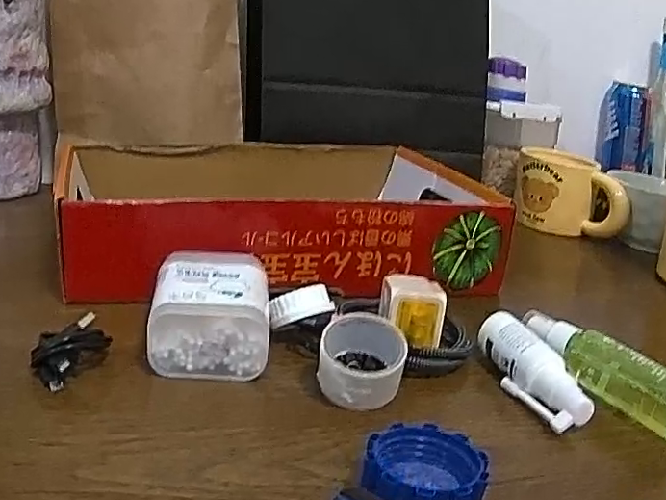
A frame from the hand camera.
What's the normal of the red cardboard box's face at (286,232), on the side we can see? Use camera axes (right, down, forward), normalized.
[0.31, 0.36, -0.88]
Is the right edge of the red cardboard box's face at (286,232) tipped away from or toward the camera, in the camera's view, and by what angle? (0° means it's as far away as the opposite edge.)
Away from the camera by 16 deg.
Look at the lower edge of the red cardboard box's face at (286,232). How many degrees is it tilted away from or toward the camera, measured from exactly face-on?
Away from the camera by 20 deg.
